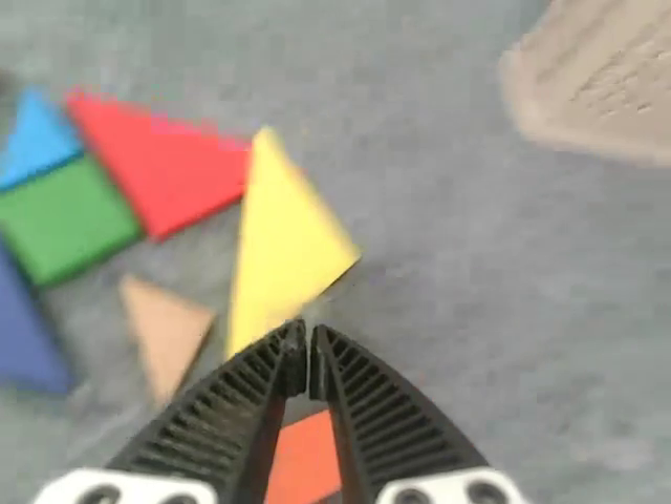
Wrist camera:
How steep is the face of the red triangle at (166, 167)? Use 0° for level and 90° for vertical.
2°

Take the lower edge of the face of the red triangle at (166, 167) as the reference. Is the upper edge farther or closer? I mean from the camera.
farther

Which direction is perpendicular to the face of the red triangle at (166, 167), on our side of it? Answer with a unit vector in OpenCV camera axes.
[0.34, -0.37, -0.86]

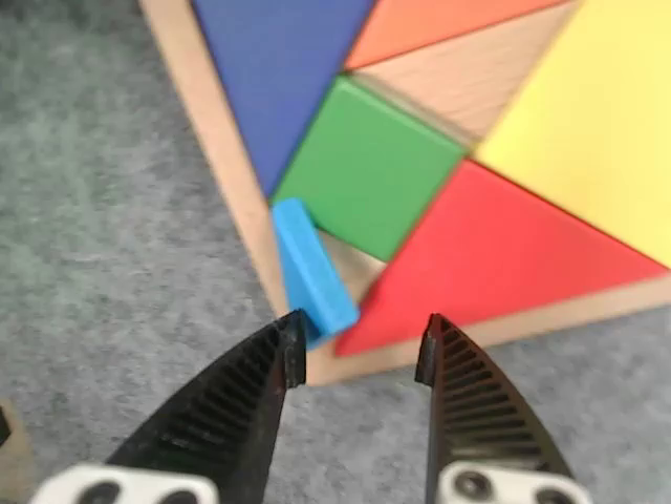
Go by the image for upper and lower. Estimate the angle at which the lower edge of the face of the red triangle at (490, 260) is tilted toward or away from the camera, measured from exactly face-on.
away from the camera by 30°

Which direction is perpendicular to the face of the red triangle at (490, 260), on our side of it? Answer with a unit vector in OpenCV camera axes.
[0.03, 0.46, -0.89]

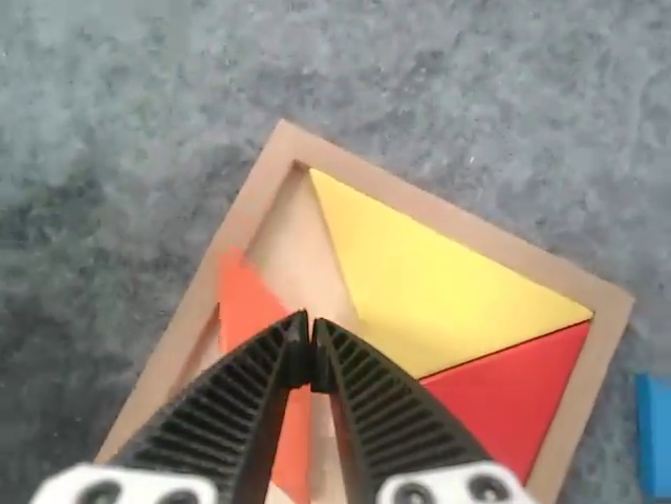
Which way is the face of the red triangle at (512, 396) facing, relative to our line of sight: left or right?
right

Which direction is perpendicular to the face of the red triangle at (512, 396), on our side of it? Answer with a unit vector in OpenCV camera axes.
[0.07, -0.11, -0.99]

